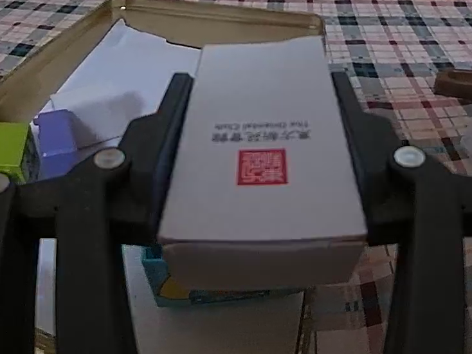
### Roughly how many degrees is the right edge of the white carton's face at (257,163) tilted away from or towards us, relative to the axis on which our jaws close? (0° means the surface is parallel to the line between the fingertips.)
towards us by 4°

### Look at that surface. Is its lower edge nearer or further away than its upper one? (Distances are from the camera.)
nearer

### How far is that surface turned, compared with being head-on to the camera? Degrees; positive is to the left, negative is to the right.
5

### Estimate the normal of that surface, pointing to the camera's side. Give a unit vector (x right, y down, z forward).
x=-0.09, y=-0.63, z=-0.77

